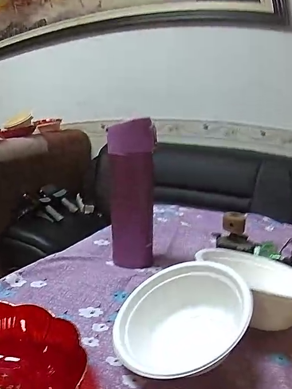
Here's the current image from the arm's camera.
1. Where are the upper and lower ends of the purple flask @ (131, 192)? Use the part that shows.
(129, 117) and (131, 268)
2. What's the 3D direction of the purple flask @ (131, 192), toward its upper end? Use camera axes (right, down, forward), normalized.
x=0.02, y=-0.98, z=-0.21
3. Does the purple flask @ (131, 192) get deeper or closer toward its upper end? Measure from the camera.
Closer.
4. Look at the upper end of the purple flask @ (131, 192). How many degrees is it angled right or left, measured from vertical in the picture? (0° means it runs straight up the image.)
Left by 1°.
